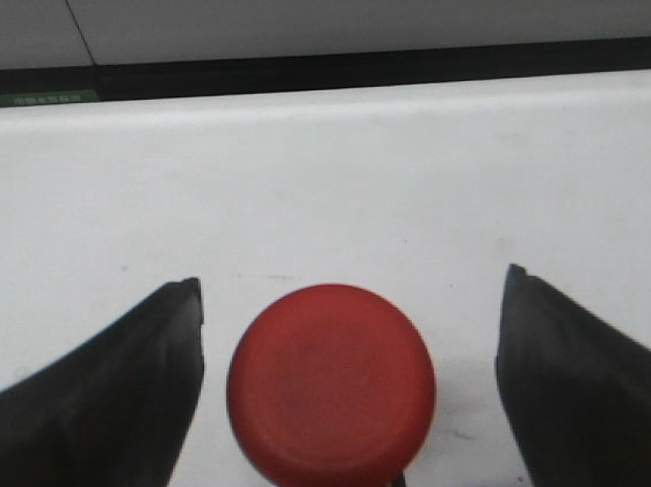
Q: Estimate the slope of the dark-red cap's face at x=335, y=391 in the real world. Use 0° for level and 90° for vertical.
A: 1°
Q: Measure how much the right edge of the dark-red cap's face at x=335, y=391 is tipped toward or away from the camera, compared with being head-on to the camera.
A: 0°
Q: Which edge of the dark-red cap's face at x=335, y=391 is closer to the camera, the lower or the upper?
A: lower
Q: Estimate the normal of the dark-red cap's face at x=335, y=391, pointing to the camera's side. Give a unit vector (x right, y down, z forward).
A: (-0.02, -0.52, -0.85)
